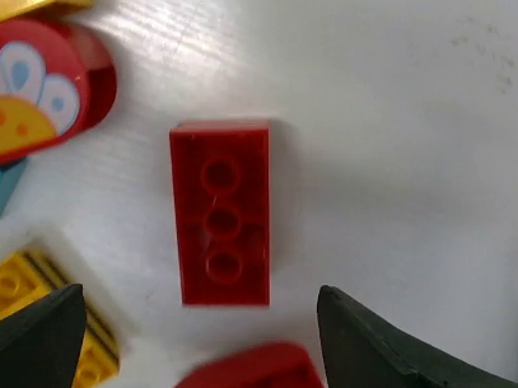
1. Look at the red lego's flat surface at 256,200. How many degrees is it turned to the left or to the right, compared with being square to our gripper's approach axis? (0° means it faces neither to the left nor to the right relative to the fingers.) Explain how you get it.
Normal (right, down, forward): (-0.02, 0.29, -0.96)
Fingers: (-0.05, -0.71, 0.70)
Result: 6° left.
